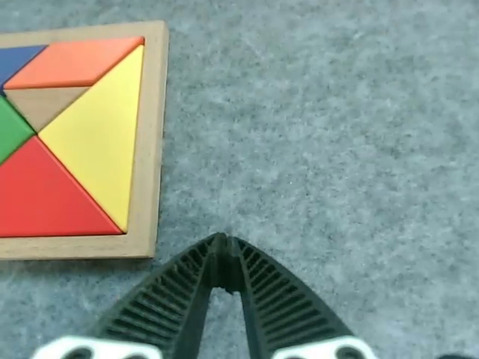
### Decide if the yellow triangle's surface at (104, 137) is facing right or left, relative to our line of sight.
left

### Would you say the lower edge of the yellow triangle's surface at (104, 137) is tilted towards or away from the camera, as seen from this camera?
towards the camera

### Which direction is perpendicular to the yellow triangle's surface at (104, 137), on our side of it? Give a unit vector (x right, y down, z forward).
[-0.09, -0.28, -0.96]

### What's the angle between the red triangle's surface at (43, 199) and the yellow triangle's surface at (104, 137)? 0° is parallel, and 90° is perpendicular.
3 degrees

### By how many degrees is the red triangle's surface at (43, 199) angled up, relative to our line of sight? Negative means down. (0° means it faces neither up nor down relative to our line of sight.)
14

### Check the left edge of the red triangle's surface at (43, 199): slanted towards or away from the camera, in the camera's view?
away from the camera

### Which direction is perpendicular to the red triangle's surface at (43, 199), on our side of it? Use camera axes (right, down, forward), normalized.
[-0.12, -0.25, -0.96]

